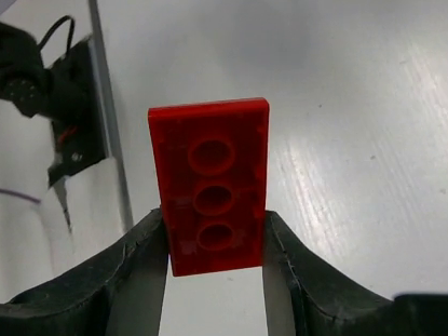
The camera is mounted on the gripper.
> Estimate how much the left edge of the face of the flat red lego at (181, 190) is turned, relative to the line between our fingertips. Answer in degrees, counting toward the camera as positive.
8
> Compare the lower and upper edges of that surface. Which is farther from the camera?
the lower edge
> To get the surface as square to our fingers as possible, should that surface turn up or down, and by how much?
turn it down by 14°
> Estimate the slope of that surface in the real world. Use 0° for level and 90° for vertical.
62°
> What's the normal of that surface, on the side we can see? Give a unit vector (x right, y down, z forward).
(0.11, 0.59, -0.80)
